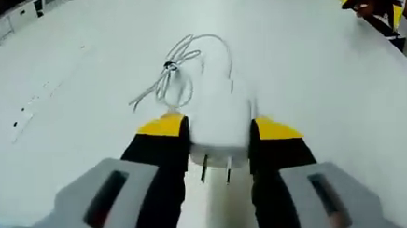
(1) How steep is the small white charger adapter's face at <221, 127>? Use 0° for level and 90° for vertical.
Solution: 8°
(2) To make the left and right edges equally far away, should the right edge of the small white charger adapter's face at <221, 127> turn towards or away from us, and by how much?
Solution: Turn it 3° away from us
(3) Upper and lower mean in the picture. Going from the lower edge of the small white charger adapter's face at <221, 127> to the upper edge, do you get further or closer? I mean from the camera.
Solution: Further
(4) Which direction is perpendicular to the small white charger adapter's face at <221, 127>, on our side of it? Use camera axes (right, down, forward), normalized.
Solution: [-0.12, -0.51, -0.85]
